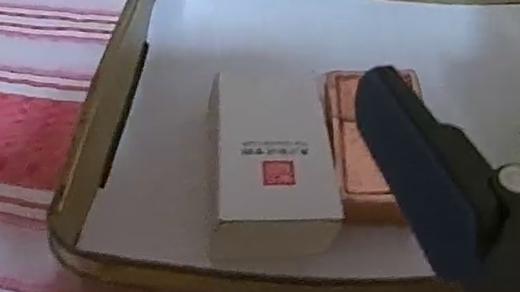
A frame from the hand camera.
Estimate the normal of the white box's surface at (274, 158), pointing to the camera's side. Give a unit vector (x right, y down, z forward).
[0.12, -0.65, -0.75]
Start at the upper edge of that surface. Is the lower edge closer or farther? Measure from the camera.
Closer.
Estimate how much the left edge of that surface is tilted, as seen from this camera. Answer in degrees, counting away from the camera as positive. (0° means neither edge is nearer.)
-10
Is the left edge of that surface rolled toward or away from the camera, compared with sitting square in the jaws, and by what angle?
Away from the camera by 2 deg.
